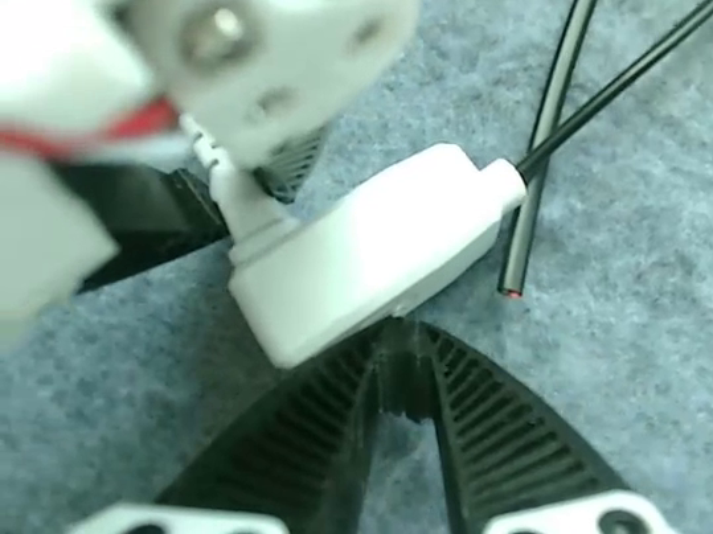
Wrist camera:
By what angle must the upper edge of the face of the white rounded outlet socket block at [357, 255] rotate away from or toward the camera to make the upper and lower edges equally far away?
Turn it 7° toward the camera

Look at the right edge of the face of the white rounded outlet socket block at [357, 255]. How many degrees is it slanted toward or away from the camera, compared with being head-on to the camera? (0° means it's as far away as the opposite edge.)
4° toward the camera

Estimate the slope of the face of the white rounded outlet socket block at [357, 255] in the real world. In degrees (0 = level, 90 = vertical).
6°

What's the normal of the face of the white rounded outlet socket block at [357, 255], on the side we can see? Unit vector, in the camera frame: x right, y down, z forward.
[-0.08, -0.10, -0.99]

